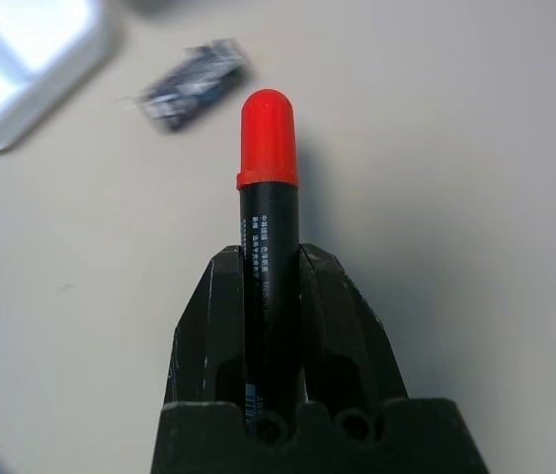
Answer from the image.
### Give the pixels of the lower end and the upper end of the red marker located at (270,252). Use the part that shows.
(275,420) and (264,90)

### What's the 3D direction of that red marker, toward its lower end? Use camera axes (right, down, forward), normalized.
[0.04, 0.99, -0.12]

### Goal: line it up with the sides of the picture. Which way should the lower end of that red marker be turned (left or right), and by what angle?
turn it 2 degrees left

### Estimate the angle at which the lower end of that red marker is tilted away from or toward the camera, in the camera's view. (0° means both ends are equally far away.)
5 degrees toward

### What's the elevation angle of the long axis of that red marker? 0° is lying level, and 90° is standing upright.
2 degrees

